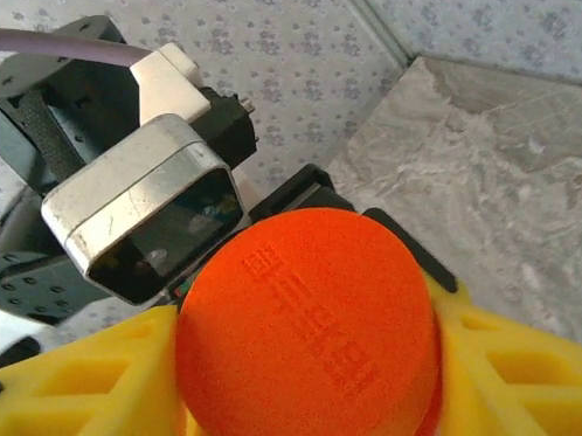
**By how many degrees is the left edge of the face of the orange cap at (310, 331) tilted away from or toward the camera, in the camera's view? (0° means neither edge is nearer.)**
away by 7°

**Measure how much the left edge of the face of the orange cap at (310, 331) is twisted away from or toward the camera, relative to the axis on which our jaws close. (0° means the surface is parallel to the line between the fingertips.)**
away by 7°

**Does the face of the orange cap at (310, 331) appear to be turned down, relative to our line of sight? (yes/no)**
no

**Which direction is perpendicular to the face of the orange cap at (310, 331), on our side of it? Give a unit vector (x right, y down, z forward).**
(-0.15, -0.47, -0.87)

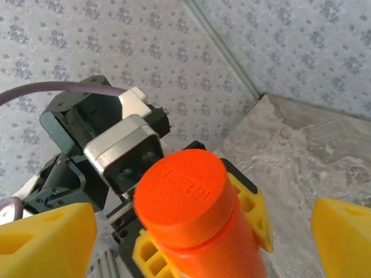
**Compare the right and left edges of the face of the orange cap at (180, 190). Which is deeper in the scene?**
left

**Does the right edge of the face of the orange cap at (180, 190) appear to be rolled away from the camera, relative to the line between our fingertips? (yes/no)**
no

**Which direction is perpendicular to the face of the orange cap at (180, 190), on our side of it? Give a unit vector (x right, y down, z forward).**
(-0.29, -0.68, -0.68)

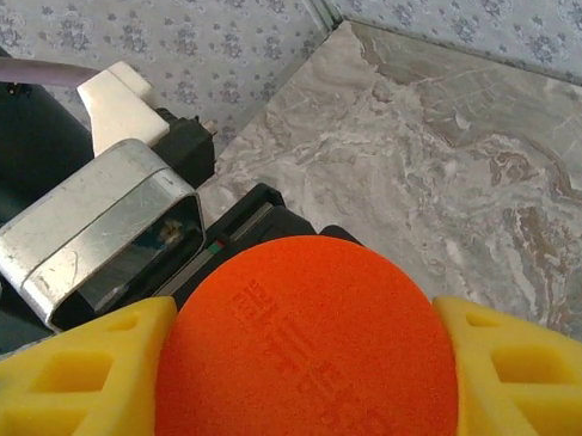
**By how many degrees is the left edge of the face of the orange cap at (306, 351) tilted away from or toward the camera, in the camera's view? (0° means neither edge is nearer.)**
0°

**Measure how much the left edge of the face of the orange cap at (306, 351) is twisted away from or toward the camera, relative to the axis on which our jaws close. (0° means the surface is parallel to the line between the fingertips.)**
away by 1°

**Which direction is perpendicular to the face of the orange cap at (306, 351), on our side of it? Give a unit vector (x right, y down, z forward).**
(-0.03, -0.41, -0.91)

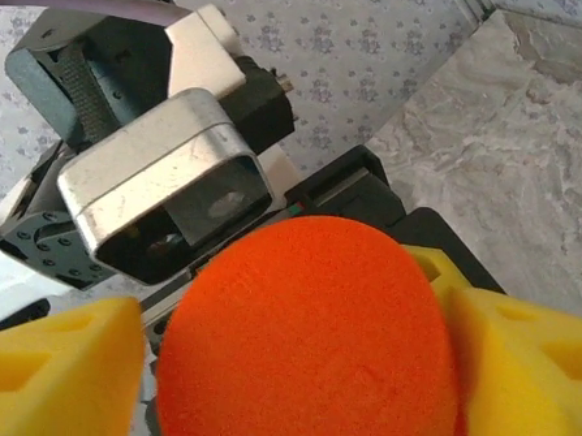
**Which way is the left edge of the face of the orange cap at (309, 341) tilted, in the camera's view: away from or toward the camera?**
away

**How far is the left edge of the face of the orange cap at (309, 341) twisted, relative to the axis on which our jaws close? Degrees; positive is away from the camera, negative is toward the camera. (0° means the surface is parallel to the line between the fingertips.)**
14

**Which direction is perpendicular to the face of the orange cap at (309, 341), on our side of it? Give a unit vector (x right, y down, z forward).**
(-0.25, -0.44, -0.86)

